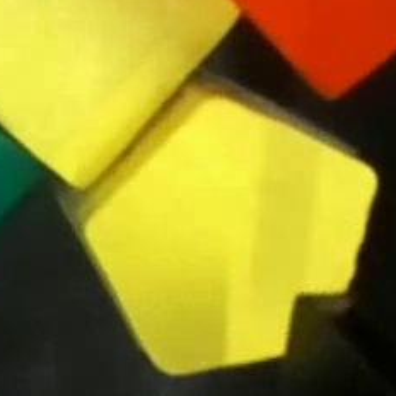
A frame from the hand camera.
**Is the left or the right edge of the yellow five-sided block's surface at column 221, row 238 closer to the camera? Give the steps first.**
Normal (right, down, forward): x=0.17, y=0.34, z=-0.93
Result: left

